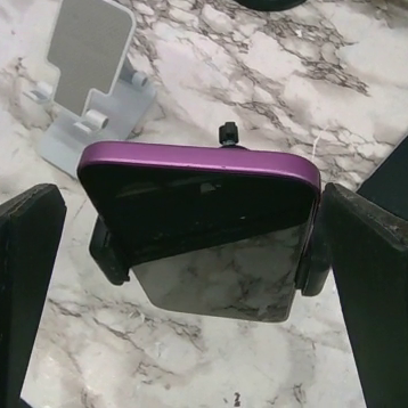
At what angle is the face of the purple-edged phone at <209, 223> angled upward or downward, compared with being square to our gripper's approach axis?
0 degrees
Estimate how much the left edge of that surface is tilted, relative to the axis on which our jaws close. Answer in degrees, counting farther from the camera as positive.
5
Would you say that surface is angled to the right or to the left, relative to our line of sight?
Left
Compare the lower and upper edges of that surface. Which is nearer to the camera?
Upper
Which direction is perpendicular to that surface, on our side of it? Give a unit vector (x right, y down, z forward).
(-0.09, 0.85, -0.52)
